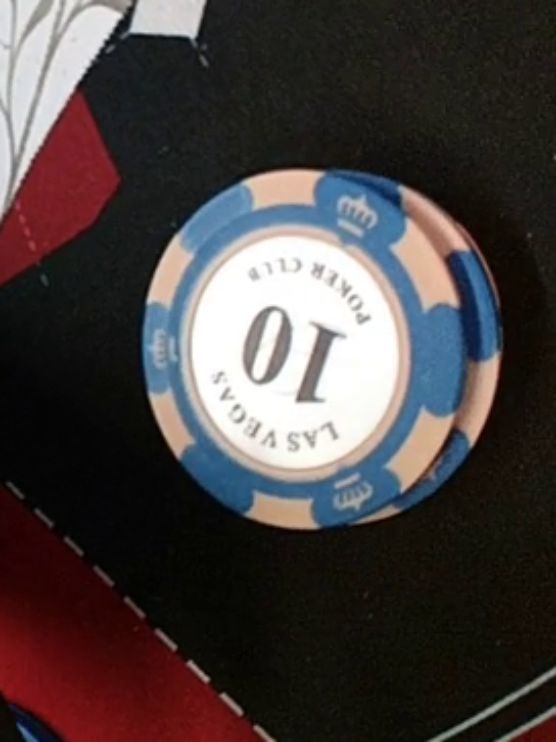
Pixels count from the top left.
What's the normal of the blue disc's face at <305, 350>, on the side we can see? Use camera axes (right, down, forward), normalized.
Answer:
x=-0.38, y=0.16, z=-0.91
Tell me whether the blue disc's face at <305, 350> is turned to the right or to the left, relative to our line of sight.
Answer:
to the left
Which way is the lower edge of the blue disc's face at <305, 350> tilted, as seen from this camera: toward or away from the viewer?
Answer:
away from the viewer
